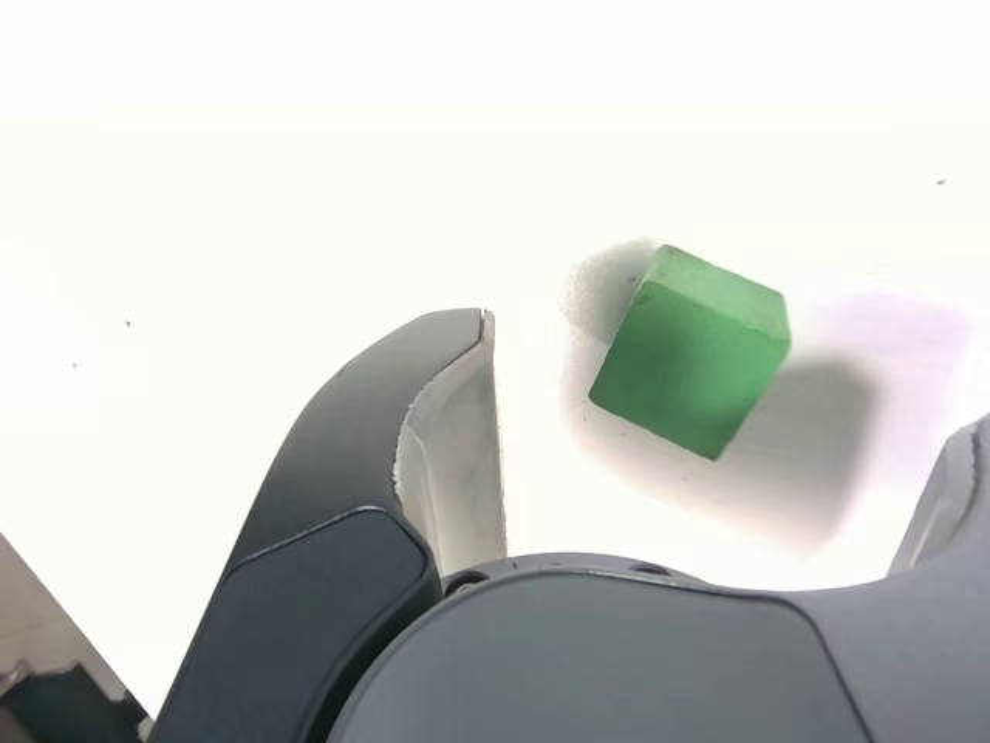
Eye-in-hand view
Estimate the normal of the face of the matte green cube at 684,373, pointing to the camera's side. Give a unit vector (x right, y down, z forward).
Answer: x=-0.30, y=0.40, z=-0.87
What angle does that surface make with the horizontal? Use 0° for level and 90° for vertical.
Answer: 3 deg
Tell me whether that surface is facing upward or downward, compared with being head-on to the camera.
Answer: downward
